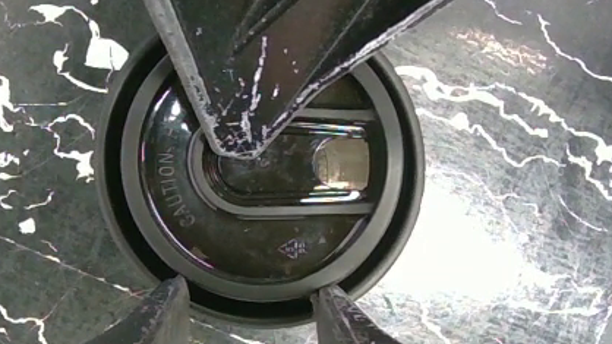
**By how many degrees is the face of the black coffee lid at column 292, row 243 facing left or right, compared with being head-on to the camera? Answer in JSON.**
{"direction": "right", "degrees": 8}

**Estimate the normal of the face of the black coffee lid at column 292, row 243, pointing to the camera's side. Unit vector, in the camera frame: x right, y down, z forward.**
x=0.16, y=-0.09, z=-0.98

